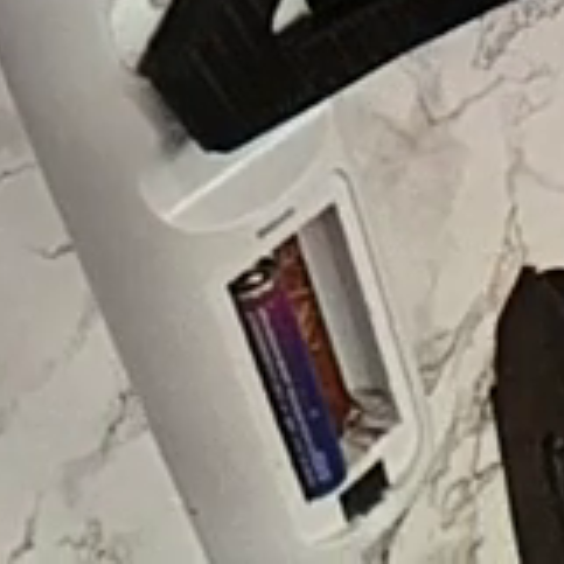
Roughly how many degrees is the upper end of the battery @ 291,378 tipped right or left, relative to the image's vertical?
left by 20°

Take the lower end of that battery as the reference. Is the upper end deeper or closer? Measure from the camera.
closer

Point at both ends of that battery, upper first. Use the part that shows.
250,263 and 332,493

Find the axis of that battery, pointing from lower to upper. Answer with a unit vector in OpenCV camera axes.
x=-0.28, y=-0.80, z=-0.53

